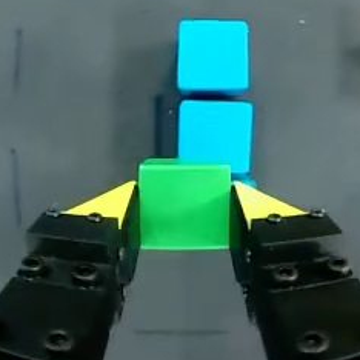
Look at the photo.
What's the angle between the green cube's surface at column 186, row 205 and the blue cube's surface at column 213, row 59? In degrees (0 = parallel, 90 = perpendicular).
3°
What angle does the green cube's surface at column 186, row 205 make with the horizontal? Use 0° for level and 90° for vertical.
4°
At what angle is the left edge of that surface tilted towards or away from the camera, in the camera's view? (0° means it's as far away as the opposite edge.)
towards by 1°
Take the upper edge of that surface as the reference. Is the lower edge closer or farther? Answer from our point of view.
farther
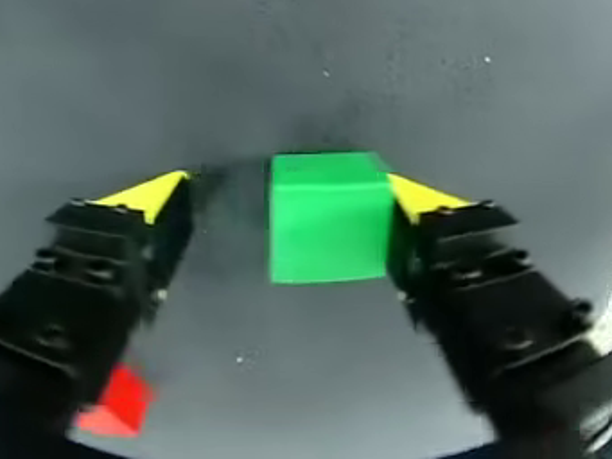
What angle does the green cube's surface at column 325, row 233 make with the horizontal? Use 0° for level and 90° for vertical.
4°
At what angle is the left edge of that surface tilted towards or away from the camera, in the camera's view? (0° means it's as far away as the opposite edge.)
towards by 11°
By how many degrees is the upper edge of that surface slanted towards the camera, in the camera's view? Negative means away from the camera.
26
